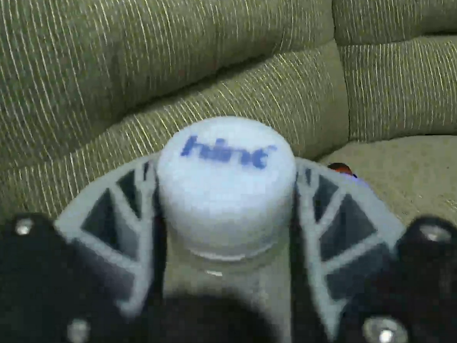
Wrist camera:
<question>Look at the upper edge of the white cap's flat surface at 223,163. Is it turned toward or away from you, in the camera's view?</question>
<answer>away</answer>
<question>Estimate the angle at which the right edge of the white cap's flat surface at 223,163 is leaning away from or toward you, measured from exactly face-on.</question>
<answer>0°</answer>
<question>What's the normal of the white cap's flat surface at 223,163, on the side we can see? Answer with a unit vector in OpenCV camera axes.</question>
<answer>x=0.01, y=-0.54, z=-0.84</answer>
